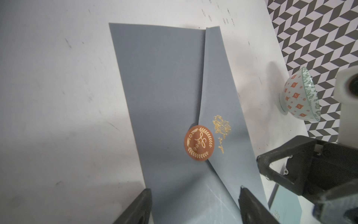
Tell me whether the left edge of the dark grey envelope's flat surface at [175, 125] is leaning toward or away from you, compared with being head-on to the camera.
Toward me
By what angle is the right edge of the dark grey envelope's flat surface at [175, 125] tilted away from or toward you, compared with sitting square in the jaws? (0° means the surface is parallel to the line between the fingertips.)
32 degrees away from me
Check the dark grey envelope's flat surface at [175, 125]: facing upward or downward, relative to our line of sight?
Upward
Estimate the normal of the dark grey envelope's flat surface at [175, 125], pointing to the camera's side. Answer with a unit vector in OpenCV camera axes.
[0.46, -0.23, -0.86]
